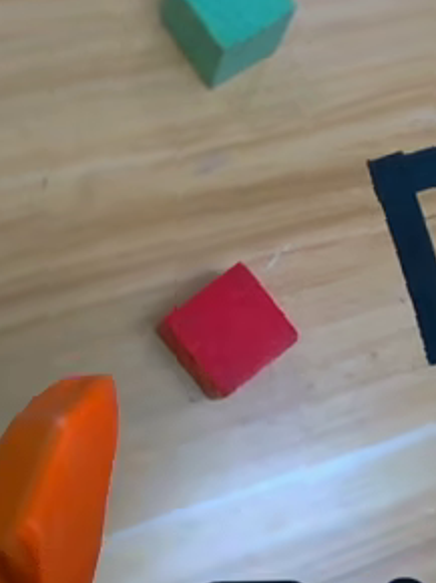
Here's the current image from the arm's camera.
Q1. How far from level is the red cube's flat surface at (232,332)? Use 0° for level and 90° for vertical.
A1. 2°

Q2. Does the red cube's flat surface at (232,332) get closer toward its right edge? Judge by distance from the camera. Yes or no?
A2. No

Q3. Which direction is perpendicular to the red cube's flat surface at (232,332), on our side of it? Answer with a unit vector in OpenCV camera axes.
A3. (0.15, -0.21, -0.97)

